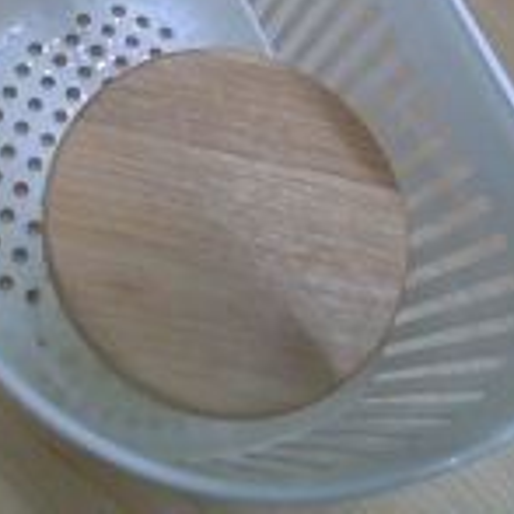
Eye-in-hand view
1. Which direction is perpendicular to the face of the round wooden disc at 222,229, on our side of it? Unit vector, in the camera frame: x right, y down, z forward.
[0.29, -0.21, -0.93]
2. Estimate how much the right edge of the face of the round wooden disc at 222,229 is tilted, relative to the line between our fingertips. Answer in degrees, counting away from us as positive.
11
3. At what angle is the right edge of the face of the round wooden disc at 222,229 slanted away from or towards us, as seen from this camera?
Away by 15 deg.
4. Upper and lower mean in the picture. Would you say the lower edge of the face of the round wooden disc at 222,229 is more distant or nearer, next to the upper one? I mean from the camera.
Nearer.
